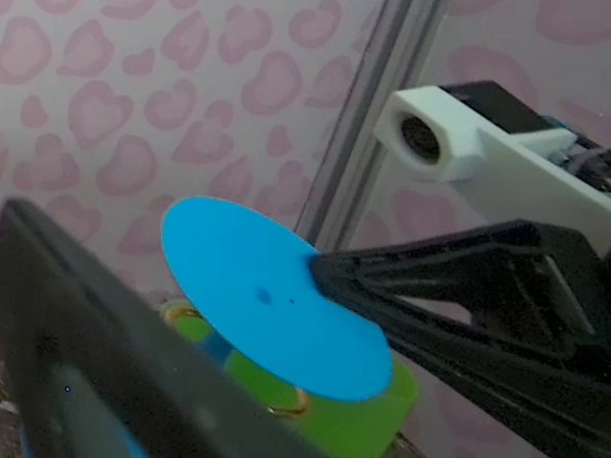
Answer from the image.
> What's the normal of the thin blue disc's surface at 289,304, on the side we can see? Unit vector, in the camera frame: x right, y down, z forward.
(0.49, -0.64, -0.59)
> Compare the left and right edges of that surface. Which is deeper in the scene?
Right
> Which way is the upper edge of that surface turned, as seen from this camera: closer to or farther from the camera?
Farther
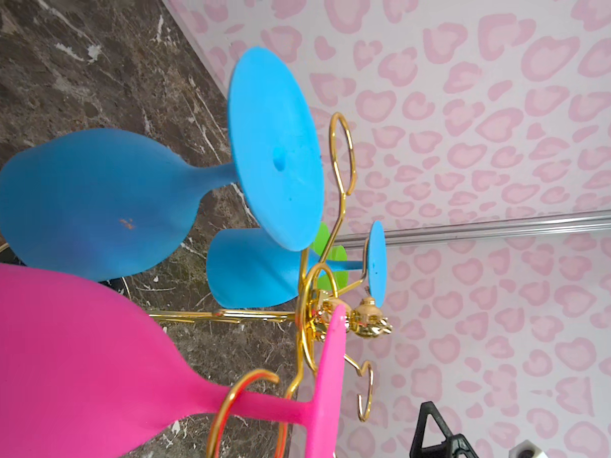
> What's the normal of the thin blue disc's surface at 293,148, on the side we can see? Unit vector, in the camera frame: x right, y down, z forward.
(0.87, -0.11, -0.48)
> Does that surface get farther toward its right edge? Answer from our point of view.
Yes
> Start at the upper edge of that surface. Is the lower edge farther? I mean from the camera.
No
